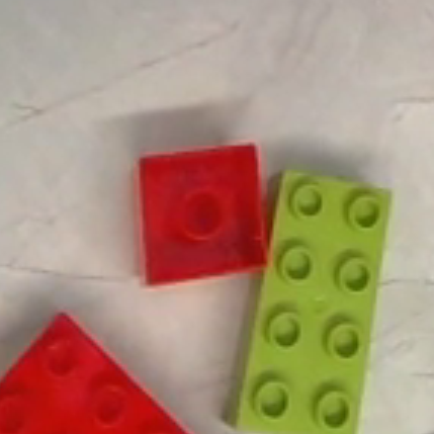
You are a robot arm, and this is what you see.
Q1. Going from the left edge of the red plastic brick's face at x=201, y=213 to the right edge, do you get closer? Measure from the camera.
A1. no

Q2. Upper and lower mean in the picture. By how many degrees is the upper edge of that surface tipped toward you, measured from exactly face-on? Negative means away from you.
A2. 1

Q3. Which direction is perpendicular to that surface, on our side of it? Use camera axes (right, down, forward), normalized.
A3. x=0.20, y=0.02, z=-0.98

